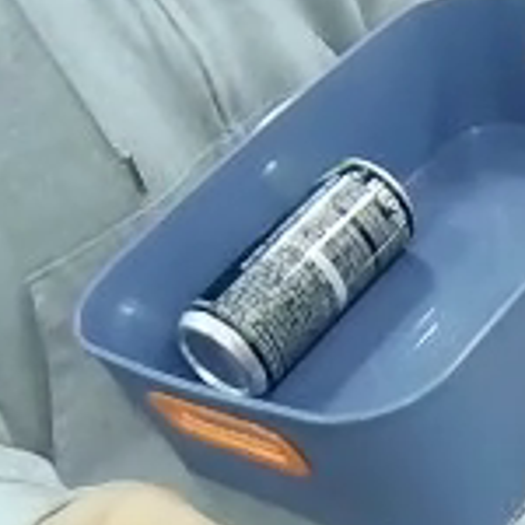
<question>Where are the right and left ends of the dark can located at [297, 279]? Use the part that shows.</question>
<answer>[399, 185] and [198, 377]</answer>
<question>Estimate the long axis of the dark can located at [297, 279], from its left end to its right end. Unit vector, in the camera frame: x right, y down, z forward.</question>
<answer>[0.64, -0.60, 0.48]</answer>
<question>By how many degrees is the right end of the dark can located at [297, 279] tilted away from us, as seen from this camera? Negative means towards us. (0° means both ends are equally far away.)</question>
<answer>30</answer>
